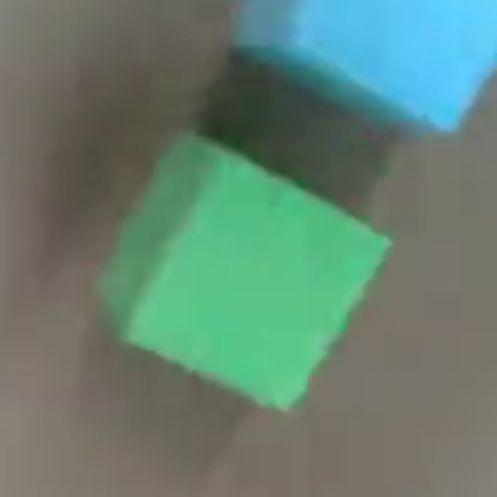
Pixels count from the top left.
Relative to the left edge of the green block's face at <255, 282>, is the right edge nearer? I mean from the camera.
no
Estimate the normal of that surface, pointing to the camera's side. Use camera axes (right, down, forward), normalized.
[0.30, 0.19, -0.93]
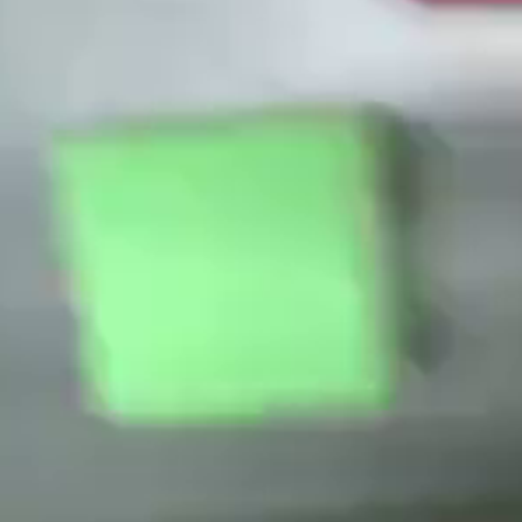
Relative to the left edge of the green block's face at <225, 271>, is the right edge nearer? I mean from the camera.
yes
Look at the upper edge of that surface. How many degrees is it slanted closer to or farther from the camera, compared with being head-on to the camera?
11° closer
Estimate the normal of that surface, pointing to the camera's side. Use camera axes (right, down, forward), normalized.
[-0.20, 0.18, -0.96]
